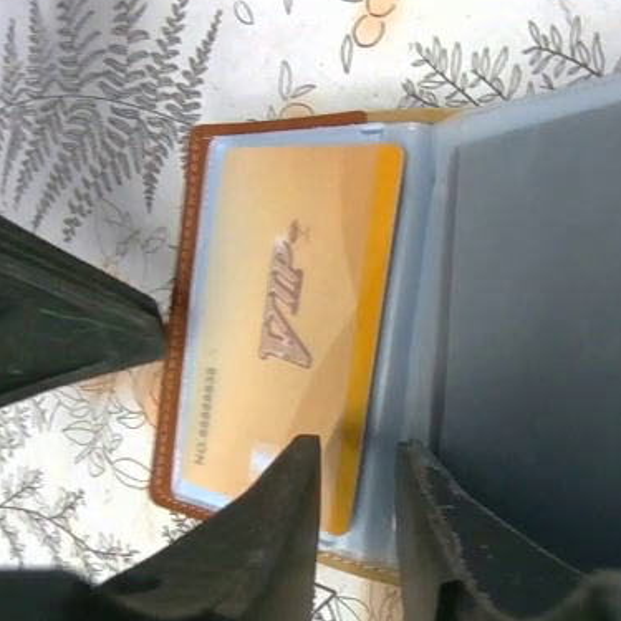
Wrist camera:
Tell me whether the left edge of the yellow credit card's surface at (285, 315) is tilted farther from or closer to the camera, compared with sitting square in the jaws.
farther
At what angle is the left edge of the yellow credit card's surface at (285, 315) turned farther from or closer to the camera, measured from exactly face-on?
43 degrees farther
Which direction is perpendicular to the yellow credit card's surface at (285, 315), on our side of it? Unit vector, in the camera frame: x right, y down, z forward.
(-0.65, -0.09, -0.75)
